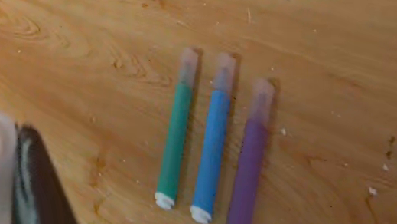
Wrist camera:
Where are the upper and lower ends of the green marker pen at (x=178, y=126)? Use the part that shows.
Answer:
(x=191, y=50) and (x=164, y=209)
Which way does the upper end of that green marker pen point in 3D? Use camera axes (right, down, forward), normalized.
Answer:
(0.21, -0.87, 0.45)
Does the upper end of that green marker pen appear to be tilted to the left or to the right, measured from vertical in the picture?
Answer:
Right
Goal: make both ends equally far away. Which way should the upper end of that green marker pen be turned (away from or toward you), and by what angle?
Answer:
Turn it toward me by 25°
